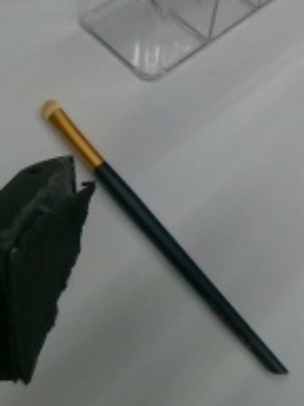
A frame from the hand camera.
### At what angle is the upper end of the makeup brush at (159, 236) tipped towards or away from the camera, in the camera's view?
Away by 14°.

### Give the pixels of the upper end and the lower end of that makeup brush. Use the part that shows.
(44, 103) and (282, 376)

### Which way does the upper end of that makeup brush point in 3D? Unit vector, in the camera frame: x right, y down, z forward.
(-0.64, -0.72, 0.28)

